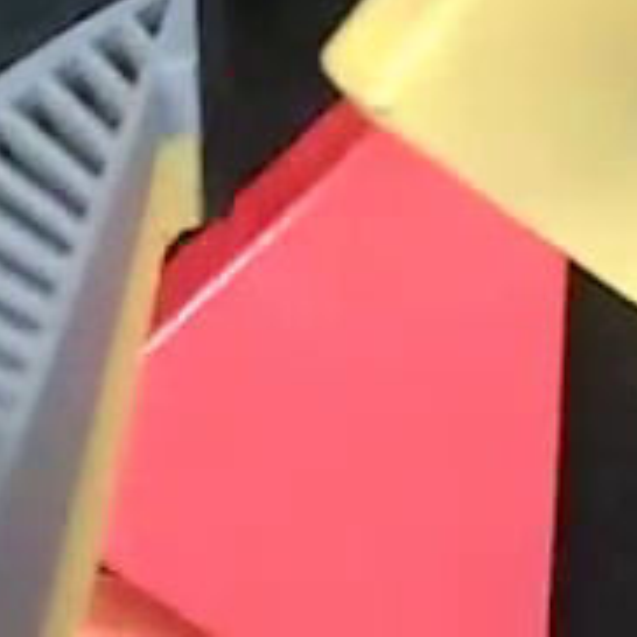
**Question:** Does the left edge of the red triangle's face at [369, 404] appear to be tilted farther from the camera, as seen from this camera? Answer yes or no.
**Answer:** No.

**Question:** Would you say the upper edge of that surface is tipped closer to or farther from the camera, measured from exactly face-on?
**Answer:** Closer to the camera.

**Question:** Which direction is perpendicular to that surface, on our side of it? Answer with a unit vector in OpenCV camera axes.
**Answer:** (0.09, 0.64, -0.76)

